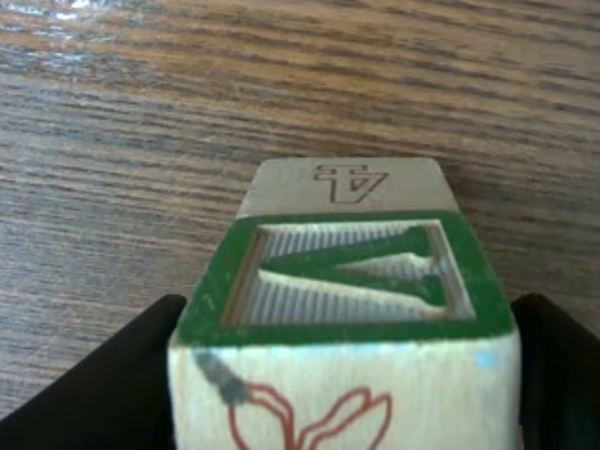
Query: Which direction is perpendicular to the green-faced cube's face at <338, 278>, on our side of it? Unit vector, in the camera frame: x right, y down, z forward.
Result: x=-0.06, y=-0.86, z=-0.51
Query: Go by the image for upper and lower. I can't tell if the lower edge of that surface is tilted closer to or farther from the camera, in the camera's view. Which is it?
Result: closer
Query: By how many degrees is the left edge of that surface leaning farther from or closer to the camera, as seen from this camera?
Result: 3° farther
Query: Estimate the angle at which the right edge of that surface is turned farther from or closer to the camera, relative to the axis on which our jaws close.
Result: 2° closer
